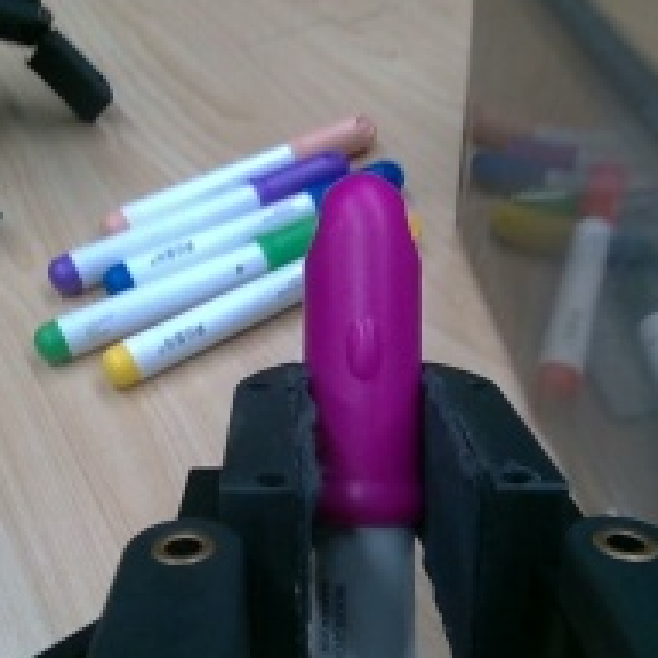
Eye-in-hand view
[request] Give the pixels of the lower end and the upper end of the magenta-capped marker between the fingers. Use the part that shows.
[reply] column 367, row 526 and column 364, row 176
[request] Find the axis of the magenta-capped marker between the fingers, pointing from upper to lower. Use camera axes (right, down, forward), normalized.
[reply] (0.00, 0.96, -0.29)
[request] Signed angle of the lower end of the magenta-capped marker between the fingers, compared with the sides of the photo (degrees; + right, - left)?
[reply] 1
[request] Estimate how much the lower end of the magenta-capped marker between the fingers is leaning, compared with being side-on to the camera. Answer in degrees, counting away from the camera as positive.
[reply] -16
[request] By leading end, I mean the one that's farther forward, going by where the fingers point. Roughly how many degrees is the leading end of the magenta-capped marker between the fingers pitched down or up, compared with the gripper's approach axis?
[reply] Up by 59 degrees
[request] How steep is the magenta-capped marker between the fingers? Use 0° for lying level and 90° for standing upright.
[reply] 26 degrees
